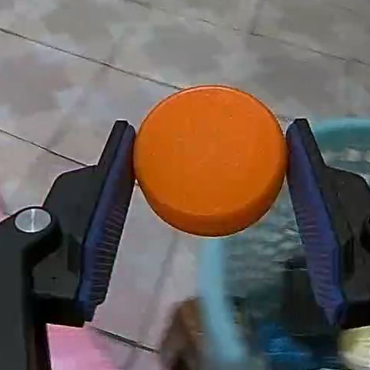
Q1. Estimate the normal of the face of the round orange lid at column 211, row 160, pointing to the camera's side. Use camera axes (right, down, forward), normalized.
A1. x=-0.09, y=-0.30, z=-0.95

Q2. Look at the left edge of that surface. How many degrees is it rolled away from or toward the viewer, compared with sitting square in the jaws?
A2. 4° away

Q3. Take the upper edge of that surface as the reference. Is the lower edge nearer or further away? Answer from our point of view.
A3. nearer

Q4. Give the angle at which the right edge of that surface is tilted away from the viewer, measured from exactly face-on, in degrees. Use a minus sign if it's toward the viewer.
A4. -3

